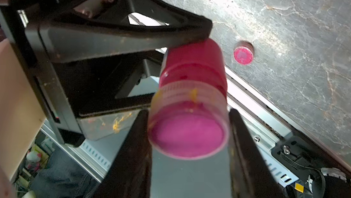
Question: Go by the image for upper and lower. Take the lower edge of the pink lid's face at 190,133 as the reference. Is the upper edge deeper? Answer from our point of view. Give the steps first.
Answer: Normal (right, down, forward): x=-0.06, y=0.78, z=-0.63
Result: no

